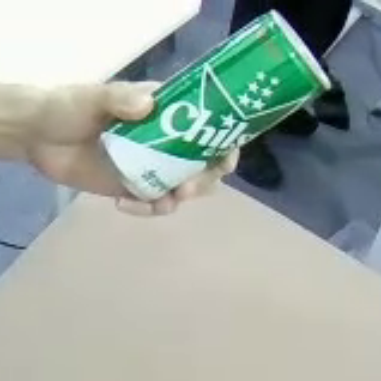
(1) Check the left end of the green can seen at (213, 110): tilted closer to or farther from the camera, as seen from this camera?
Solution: farther from the camera
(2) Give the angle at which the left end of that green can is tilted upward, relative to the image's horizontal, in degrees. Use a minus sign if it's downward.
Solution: -38
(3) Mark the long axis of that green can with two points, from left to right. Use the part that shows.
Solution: (123, 180) and (303, 42)
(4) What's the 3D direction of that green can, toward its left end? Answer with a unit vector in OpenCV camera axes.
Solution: (-0.72, 0.53, 0.44)
